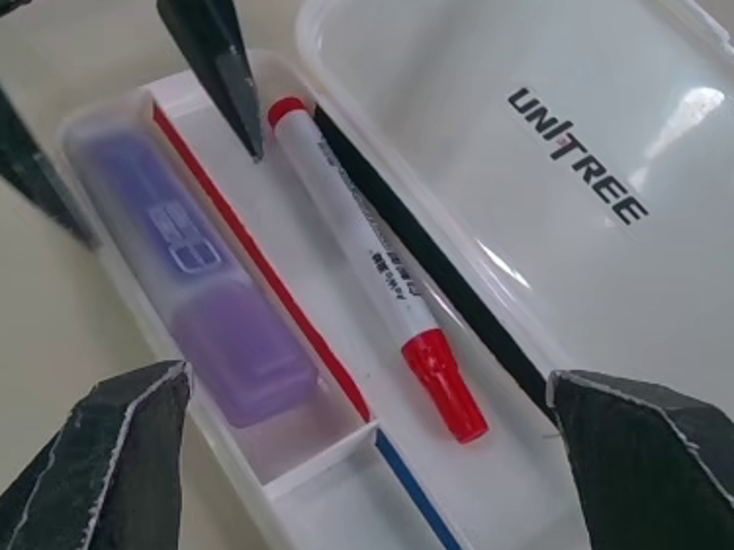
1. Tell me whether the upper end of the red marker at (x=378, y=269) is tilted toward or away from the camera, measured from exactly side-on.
away
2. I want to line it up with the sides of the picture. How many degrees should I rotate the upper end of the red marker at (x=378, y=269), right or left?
turn it 31° right
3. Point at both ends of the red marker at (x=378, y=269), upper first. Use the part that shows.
(x=279, y=101) and (x=478, y=437)
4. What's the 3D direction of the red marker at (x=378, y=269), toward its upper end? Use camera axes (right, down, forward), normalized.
(-0.46, -0.79, 0.41)
